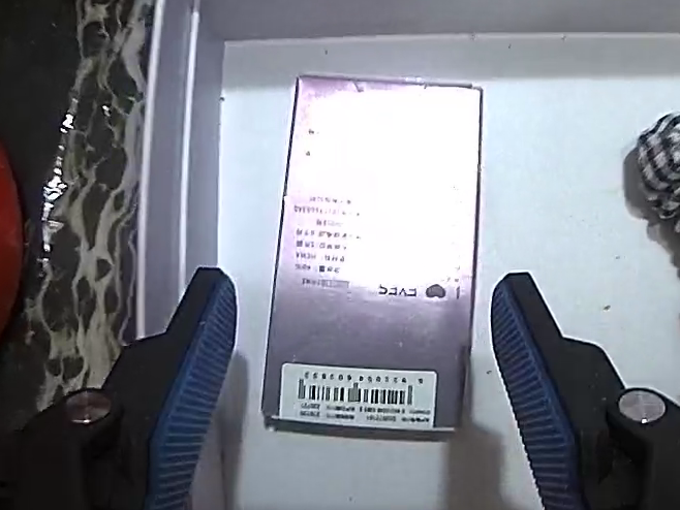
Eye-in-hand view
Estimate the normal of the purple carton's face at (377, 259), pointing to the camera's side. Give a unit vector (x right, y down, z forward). (-0.01, -0.12, -0.99)
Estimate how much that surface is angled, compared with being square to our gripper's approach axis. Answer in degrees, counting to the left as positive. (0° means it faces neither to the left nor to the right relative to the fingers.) 0
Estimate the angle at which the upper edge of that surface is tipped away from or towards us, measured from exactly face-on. Away by 6 deg.
